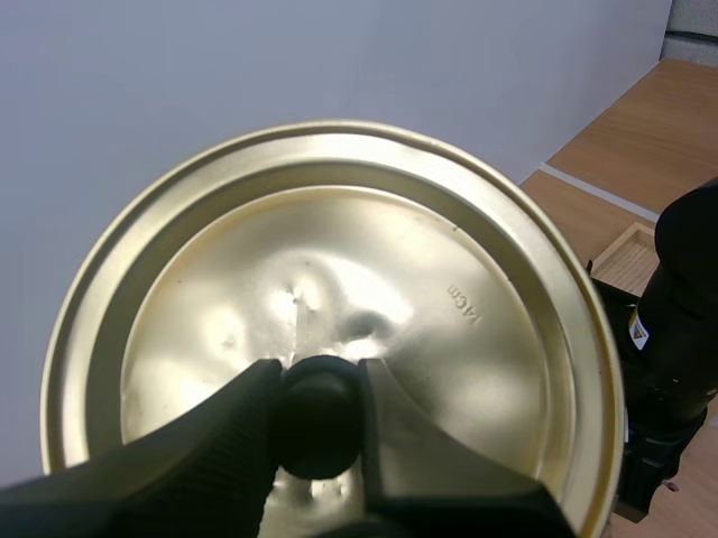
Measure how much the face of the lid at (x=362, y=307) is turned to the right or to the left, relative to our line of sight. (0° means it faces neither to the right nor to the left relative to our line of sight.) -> 4° left.
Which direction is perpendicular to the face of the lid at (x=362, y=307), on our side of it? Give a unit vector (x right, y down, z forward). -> (-0.09, -0.05, -1.00)
